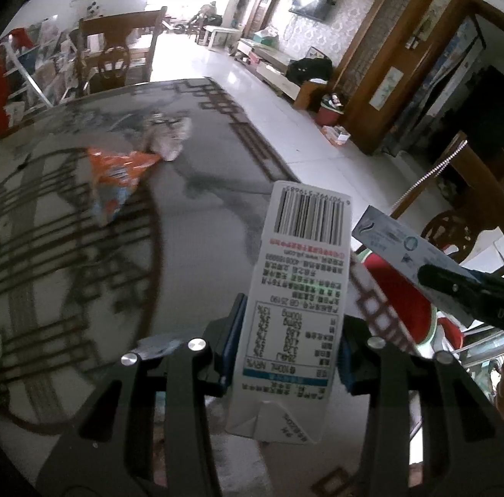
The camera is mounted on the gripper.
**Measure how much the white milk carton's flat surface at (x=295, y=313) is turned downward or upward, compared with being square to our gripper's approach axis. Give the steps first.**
Normal (right, down, forward): x=-0.06, y=-0.33, z=-0.94
Fingers: x=0.13, y=-0.30, z=0.94
Result: 37° up

